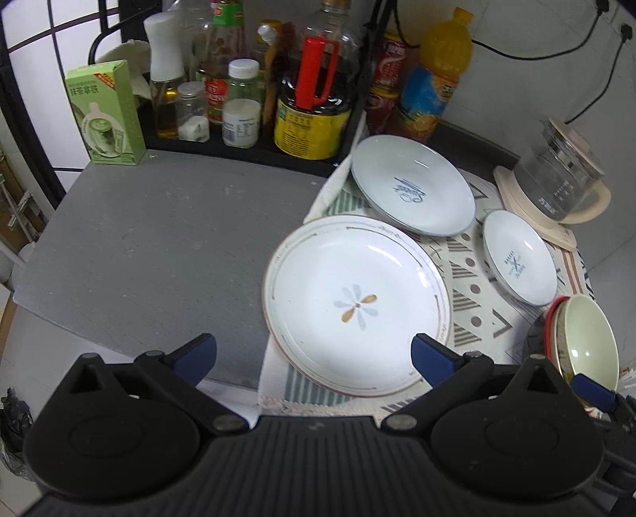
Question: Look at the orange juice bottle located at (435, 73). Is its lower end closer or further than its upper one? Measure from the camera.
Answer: further

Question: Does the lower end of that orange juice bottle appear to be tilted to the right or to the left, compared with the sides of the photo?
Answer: left

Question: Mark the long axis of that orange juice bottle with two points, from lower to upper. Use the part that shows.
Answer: (406, 138) and (462, 9)

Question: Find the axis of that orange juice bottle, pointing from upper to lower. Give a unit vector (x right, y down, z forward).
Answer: x=-0.21, y=0.59, z=0.78

